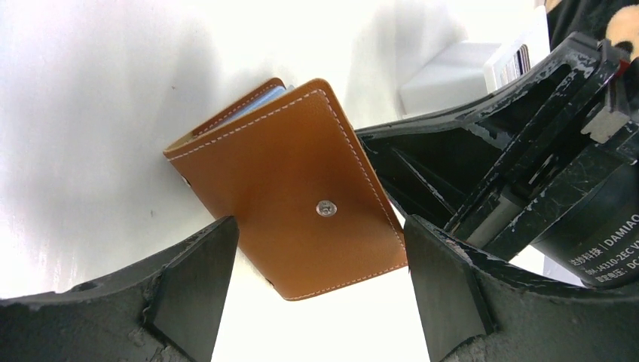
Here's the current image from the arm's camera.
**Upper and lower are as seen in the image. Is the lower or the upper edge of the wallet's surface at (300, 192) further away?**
Lower

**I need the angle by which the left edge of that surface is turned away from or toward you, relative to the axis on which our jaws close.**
Away by 1°

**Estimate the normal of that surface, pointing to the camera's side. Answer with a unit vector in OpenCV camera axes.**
x=-0.03, y=0.45, z=-0.89

